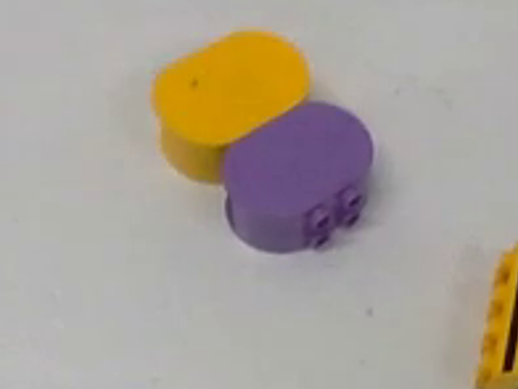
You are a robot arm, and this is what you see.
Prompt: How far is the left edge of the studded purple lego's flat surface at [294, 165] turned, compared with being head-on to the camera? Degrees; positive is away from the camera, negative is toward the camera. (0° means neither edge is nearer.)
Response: -2

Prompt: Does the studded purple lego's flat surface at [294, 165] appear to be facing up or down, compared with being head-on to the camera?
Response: up

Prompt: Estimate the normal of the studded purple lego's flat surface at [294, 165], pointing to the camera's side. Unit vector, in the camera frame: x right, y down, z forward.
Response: (-0.01, -0.48, -0.88)

